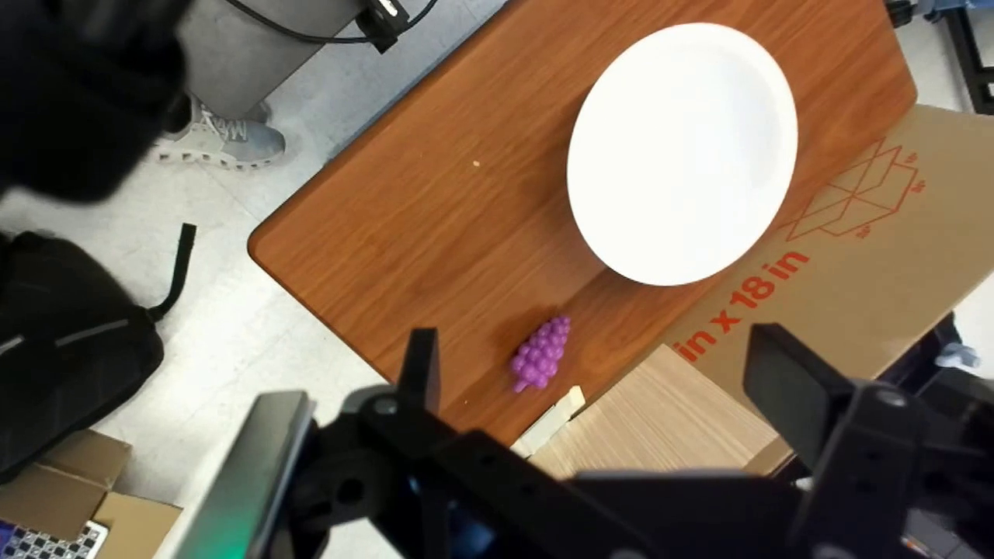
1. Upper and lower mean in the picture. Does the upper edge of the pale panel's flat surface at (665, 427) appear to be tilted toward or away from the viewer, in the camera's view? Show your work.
Normal (right, down, forward): [-0.59, -0.66, -0.46]
Result: away
